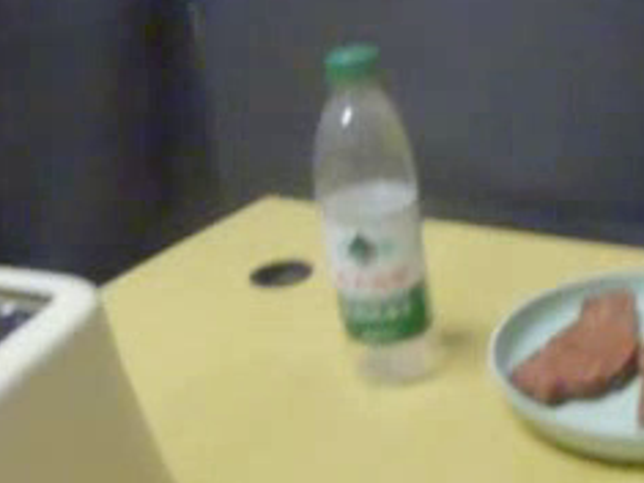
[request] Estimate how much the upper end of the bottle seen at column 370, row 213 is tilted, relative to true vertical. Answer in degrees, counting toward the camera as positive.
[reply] -5
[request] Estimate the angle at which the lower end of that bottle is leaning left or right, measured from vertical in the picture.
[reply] 6 degrees right
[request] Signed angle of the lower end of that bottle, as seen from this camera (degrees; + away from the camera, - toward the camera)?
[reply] 15
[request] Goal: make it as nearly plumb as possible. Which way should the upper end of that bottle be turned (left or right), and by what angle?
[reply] turn it 1 degree left
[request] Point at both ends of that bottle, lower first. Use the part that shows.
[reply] column 394, row 381 and column 360, row 44
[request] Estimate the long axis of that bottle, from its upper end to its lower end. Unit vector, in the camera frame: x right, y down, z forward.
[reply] [0.12, 0.95, 0.28]
